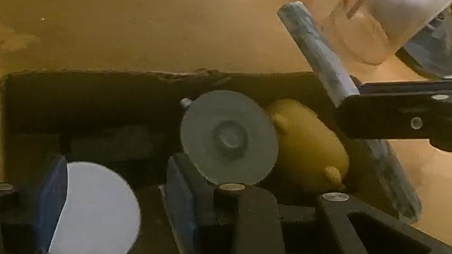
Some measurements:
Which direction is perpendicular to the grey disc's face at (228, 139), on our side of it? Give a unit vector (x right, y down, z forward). x=0.41, y=-0.35, z=-0.84
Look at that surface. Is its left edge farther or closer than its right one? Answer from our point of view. closer
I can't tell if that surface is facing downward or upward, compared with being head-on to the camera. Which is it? up
